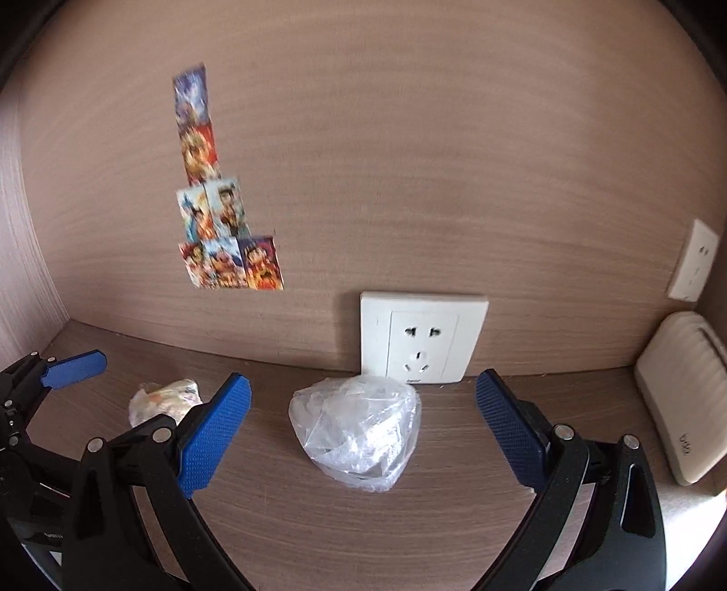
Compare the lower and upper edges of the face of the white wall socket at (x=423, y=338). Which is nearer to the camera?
Upper
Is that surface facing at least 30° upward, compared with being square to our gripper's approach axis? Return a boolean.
False
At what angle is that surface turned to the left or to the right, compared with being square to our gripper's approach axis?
5° left
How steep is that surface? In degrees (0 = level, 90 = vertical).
87°
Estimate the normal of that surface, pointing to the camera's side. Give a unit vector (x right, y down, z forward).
x=-0.08, y=0.55, z=-0.83
